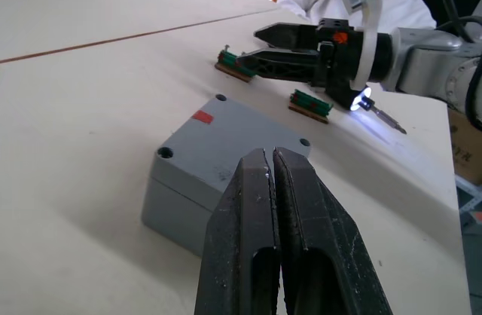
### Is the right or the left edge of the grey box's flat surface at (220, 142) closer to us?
the left edge

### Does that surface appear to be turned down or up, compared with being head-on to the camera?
up

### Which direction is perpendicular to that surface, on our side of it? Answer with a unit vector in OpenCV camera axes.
[0.35, -0.69, -0.63]

